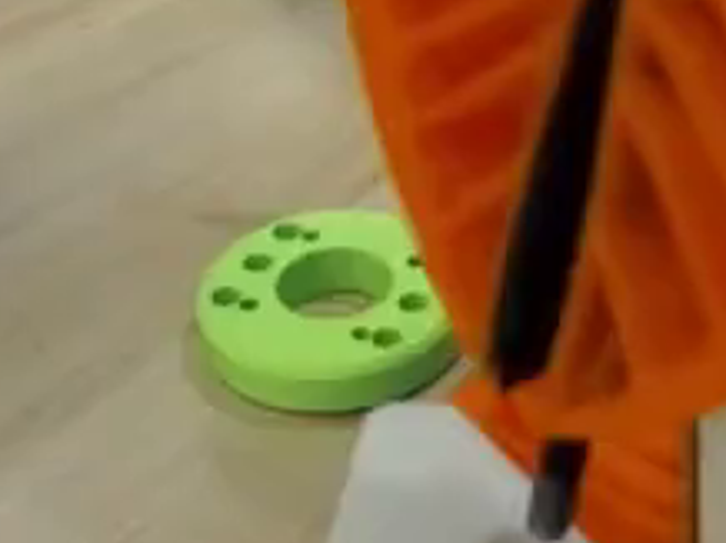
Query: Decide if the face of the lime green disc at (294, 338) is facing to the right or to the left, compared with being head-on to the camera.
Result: left
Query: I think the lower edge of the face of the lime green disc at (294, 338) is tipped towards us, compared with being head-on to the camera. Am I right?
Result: yes
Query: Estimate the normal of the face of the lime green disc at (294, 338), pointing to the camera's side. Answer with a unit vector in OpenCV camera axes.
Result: [-0.09, -0.78, -0.62]
